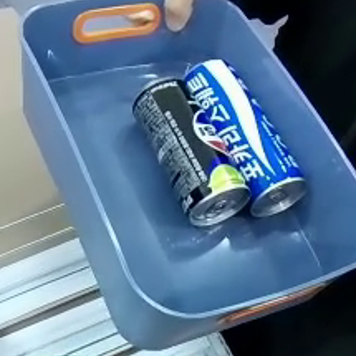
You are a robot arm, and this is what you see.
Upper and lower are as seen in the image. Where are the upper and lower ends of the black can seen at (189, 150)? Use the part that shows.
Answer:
(150, 84) and (227, 218)
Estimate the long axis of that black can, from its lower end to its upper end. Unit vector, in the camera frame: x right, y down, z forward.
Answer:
[-0.43, -0.80, 0.42]
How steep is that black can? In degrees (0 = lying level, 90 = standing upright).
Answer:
4°
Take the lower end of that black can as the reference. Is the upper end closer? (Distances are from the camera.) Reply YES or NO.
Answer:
NO
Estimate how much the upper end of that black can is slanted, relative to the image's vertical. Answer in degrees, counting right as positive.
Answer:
-30
